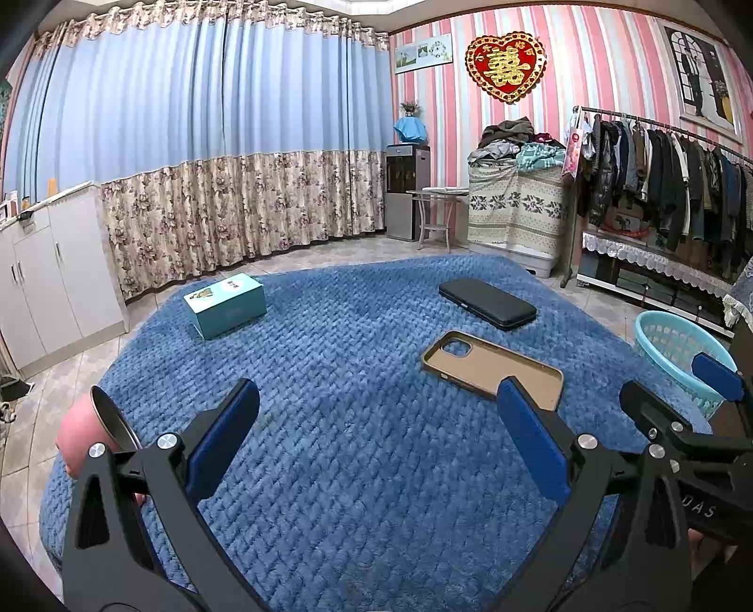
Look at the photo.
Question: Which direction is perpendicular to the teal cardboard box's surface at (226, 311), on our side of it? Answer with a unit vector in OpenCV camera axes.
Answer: x=0.76, y=0.27, z=-0.59

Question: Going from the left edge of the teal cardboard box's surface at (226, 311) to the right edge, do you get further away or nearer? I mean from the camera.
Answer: further away

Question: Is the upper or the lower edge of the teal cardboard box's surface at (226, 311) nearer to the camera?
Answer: upper

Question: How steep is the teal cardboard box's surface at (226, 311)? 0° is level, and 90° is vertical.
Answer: 89°

